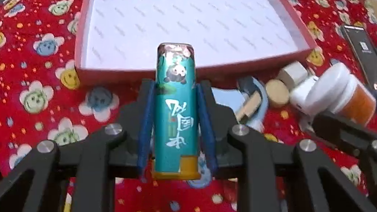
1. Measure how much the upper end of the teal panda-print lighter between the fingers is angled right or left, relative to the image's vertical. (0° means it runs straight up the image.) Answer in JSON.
{"direction": "left", "degrees": 1}
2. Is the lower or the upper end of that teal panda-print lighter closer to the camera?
Lower
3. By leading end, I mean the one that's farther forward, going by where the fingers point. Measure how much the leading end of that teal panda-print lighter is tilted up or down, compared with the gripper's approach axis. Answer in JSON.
{"direction": "up", "degrees": 39}
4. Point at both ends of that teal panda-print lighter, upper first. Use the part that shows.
174,42 and 177,180
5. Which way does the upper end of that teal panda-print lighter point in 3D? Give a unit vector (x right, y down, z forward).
(-0.04, -0.96, 0.28)
